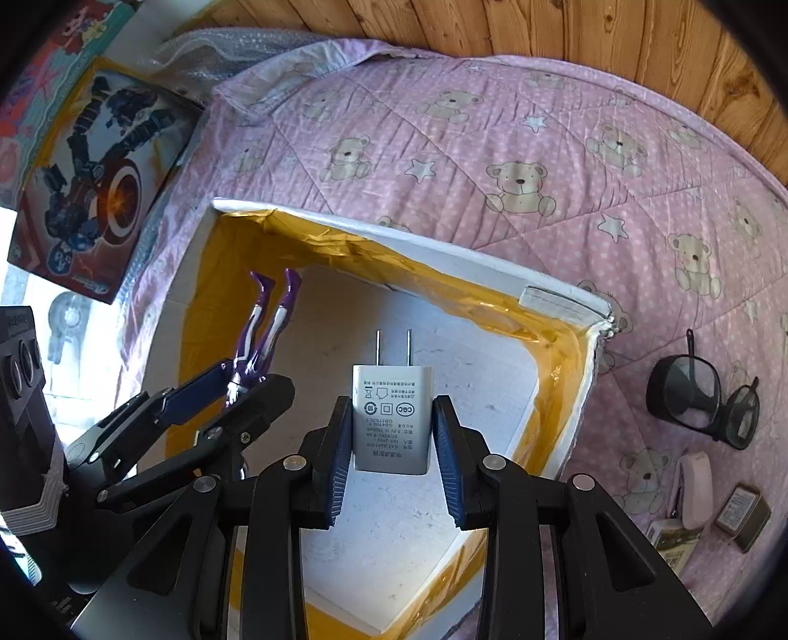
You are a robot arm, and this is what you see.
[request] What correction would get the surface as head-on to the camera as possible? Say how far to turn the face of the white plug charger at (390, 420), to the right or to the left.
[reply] turn it 9° right
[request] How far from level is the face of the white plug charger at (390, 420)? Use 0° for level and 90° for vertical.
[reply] 10°
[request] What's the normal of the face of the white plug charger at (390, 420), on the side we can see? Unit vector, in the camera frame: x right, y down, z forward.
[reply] (-0.15, -0.15, -0.98)
